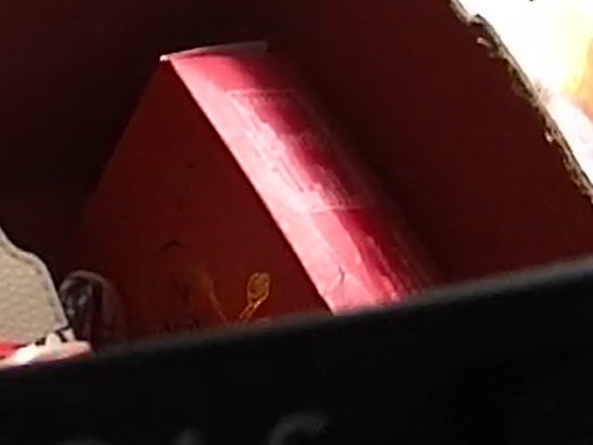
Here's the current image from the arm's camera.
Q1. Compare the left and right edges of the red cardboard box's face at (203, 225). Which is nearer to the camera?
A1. right

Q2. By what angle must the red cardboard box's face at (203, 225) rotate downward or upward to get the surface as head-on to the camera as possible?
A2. turn it up by 9°

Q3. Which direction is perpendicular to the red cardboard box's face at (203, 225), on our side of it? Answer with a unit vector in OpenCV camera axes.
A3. (-0.69, 0.10, -0.72)

